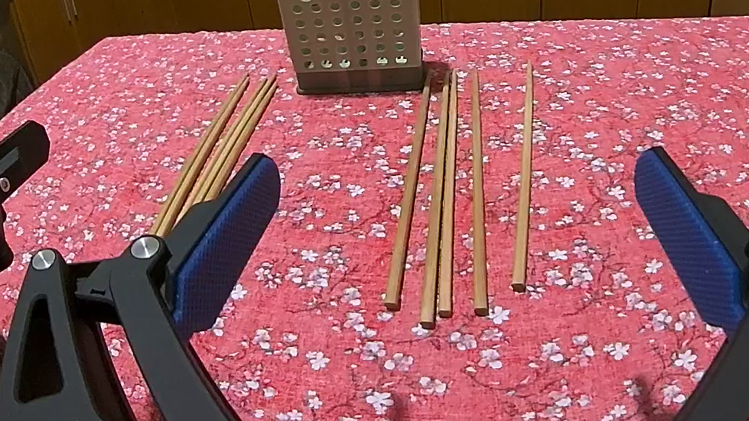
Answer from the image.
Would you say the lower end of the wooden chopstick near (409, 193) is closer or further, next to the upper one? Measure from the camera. Closer.
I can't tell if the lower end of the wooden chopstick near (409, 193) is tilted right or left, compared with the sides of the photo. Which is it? Left.
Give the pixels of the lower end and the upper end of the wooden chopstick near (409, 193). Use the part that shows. (390, 311) and (429, 74)
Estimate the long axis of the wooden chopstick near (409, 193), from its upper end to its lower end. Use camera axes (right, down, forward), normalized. x=-0.18, y=0.74, z=-0.64
